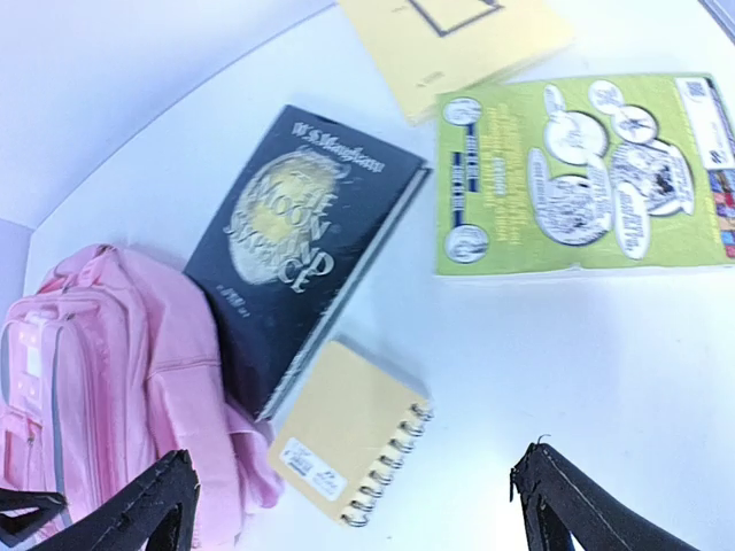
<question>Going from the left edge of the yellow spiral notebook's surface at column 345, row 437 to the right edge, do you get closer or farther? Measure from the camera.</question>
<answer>Closer.</answer>
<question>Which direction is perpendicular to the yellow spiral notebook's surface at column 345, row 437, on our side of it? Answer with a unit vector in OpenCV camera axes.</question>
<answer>x=-0.42, y=-0.26, z=-0.87</answer>
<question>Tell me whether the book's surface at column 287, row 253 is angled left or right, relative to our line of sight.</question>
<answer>Left.</answer>
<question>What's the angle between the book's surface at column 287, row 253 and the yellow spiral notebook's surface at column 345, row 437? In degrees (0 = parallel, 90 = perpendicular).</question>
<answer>3 deg.</answer>
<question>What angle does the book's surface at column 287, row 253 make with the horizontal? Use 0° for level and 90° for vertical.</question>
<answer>1 deg.</answer>
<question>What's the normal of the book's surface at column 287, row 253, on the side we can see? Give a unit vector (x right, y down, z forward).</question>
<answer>x=-0.41, y=-0.22, z=-0.89</answer>
